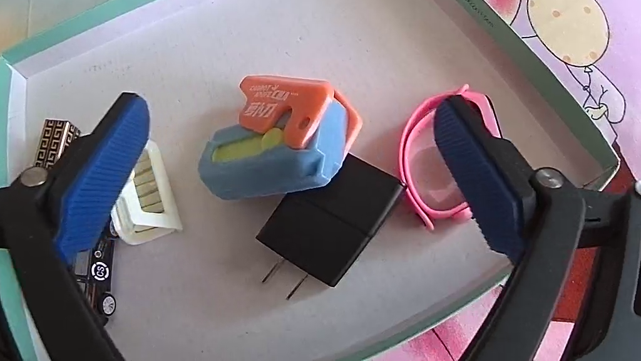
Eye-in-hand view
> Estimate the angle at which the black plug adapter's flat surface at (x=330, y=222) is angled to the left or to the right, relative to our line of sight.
left by 6 deg
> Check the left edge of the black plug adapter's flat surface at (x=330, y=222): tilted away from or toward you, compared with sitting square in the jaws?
away
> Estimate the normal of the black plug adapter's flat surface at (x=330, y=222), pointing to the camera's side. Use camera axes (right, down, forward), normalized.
[-0.13, -0.17, -0.98]
